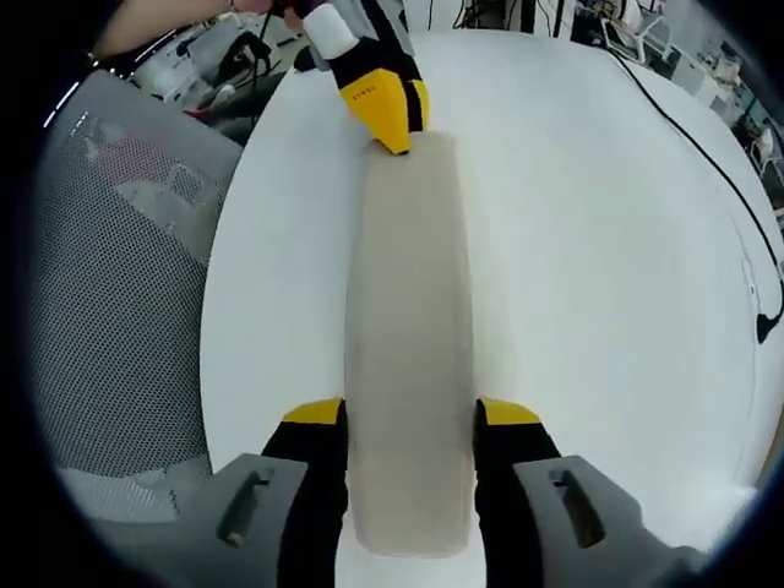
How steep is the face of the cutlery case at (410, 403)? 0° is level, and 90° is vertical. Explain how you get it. Normal (right, down, forward): (-0.10, -0.32, -0.94)
Up: (-0.21, -0.26, -0.94)
Result: 7°.
